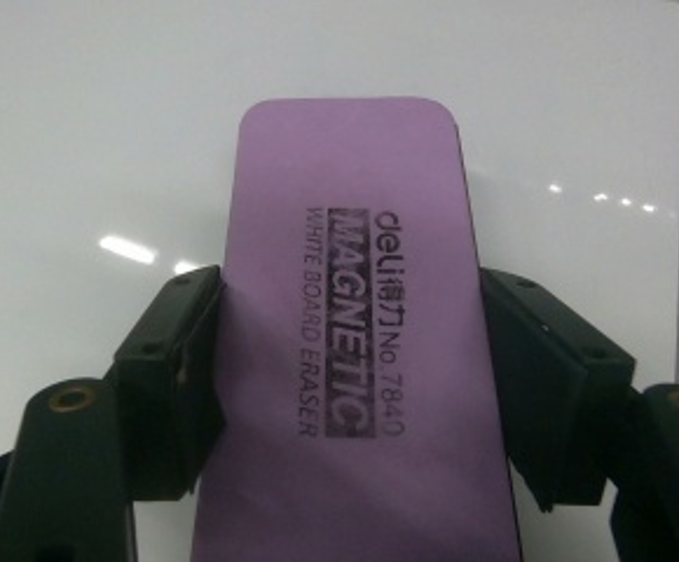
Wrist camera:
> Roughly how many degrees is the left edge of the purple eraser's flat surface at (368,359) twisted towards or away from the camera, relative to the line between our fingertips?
3 deg away from the camera
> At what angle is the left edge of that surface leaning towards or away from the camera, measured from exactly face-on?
5 deg towards the camera
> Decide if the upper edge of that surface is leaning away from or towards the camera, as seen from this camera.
away from the camera
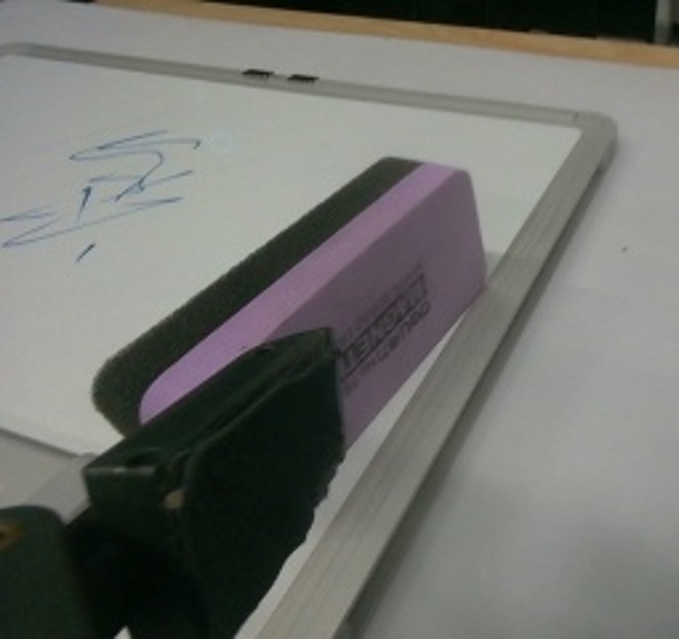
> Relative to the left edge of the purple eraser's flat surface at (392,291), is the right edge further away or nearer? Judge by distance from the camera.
further away
